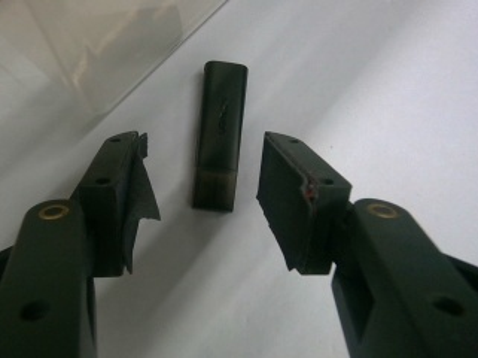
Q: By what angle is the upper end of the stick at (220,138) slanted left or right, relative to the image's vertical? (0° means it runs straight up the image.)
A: 5° right
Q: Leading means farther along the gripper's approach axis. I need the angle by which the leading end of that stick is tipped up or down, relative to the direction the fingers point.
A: 63° up
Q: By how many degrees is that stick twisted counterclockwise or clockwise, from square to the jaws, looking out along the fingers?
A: 7° clockwise
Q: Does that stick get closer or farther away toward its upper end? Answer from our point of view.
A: farther away
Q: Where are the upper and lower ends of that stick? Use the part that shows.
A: (227,62) and (213,211)
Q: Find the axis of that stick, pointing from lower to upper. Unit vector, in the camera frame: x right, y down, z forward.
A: x=0.08, y=-0.98, z=0.17
